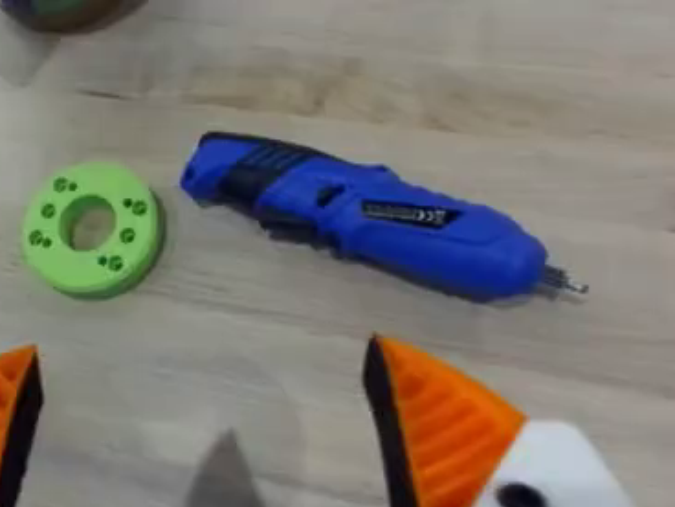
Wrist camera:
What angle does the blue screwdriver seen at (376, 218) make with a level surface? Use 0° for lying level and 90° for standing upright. 2°
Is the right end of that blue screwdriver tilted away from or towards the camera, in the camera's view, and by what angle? towards the camera by 8°
